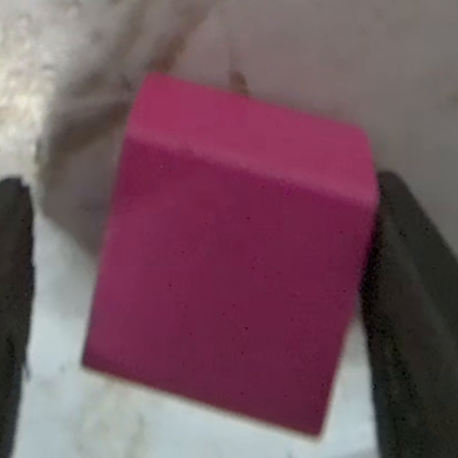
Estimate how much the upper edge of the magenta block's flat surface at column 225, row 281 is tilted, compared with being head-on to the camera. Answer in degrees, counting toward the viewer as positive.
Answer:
34
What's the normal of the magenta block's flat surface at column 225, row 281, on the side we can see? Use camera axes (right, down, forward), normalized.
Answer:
x=-0.05, y=0.52, z=-0.85
